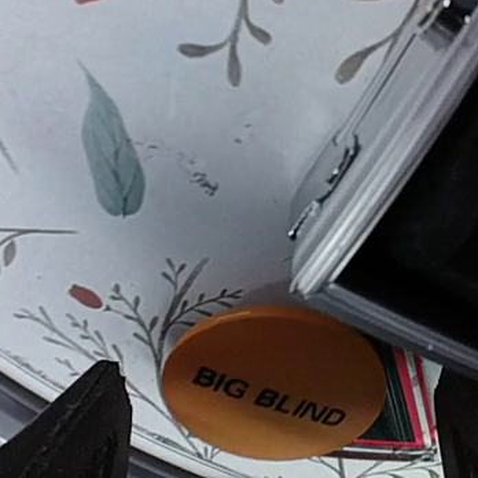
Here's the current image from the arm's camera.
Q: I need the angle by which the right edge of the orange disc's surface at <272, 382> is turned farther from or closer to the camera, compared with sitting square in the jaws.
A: 1 degree closer to the camera
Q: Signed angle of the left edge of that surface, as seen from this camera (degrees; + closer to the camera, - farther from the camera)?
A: -2
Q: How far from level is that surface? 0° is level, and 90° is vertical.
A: 3 degrees
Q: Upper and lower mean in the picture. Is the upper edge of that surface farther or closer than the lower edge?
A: closer
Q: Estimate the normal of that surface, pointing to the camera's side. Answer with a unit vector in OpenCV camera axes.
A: (-0.09, 0.44, -0.90)
